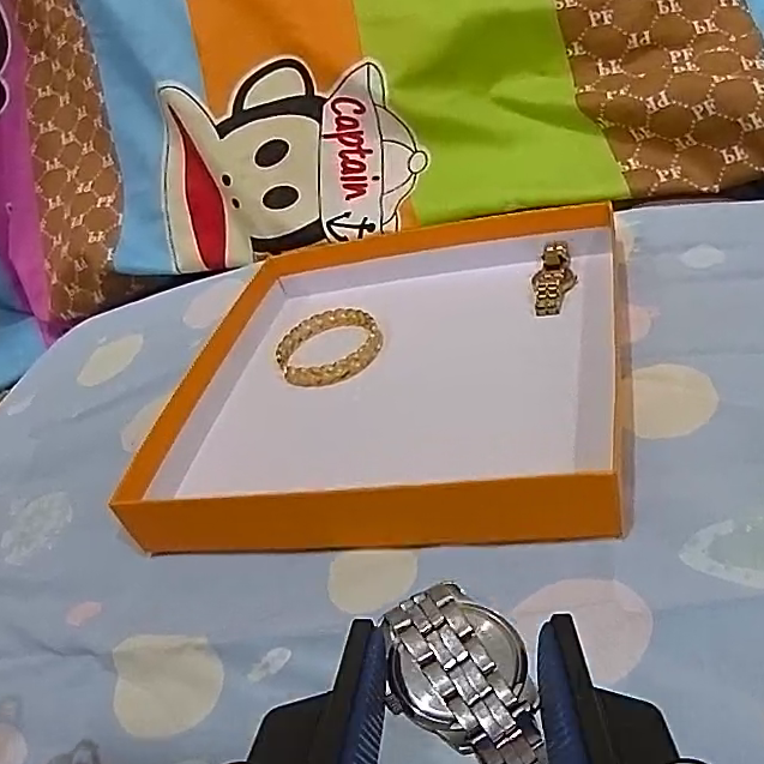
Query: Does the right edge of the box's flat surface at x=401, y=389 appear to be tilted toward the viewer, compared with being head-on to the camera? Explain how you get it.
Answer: Normal (right, down, forward): (-0.31, -0.77, -0.57)
Result: yes
